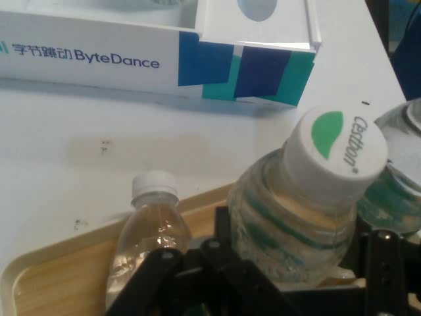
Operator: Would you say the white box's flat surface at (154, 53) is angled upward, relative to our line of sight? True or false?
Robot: False
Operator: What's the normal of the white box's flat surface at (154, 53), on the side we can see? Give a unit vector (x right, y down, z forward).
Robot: (-0.06, 0.83, -0.55)
